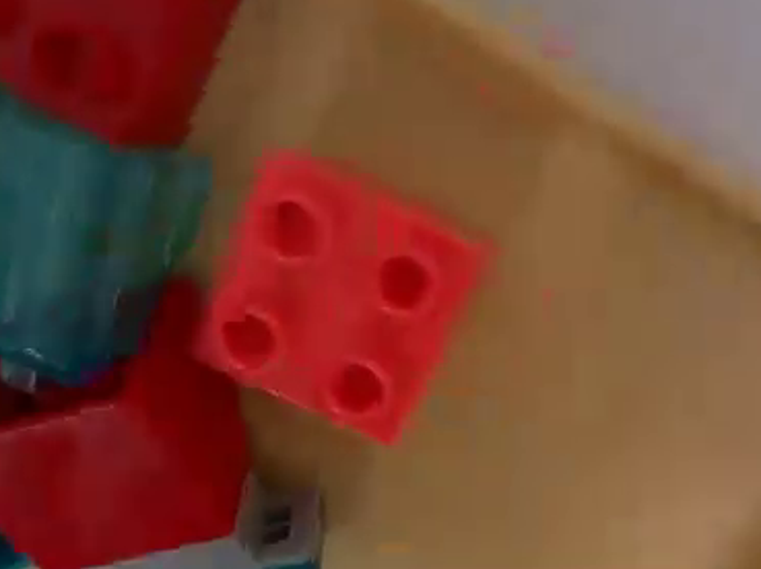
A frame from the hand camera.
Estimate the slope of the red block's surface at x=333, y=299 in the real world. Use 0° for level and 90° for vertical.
4°.
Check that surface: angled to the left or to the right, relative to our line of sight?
To the left.
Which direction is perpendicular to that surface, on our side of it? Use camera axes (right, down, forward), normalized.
x=-0.14, y=0.11, z=-0.98
